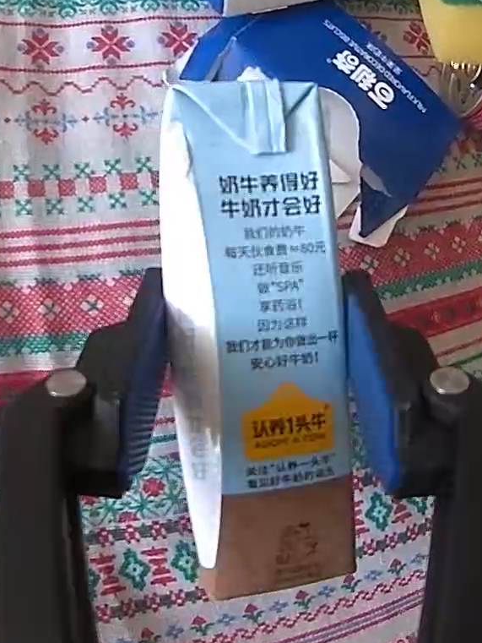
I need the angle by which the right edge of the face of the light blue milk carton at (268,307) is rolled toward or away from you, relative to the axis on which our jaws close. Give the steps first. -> Normal (right, down, forward): (0.12, 0.06, -0.99)
Line between the fingertips: (1.00, 0.01, -0.01)
Result: 8° away.
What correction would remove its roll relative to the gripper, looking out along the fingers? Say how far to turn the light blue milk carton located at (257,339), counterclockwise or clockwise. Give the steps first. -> Ends: upper (241,78); lower (273,595)
Axis, lower to upper (right, down, forward): (-0.06, -1.00, -0.06)
Fingers: (0.01, -0.55, 0.83)
Result: Turn it 4° CW.
